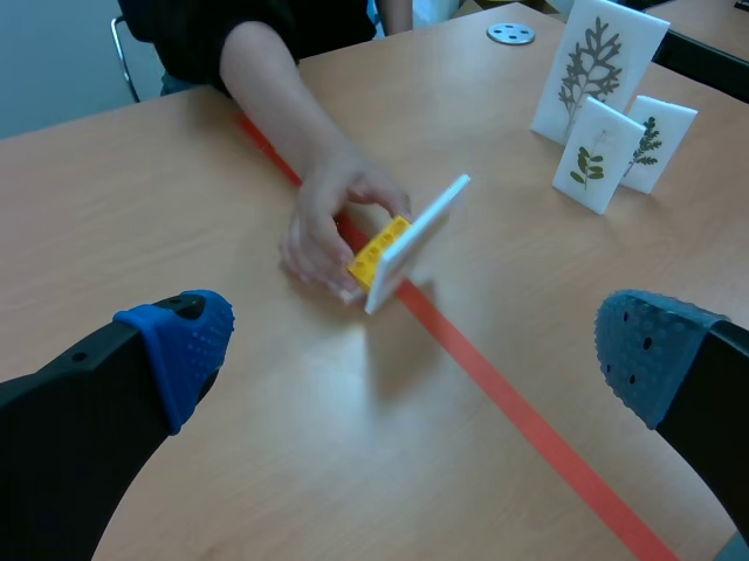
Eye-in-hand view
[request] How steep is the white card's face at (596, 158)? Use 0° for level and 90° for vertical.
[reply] 88°
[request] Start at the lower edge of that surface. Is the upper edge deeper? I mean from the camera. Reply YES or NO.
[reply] NO
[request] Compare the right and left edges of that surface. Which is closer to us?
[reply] right
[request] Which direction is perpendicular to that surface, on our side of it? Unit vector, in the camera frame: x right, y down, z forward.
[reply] (-0.73, 0.49, -0.48)
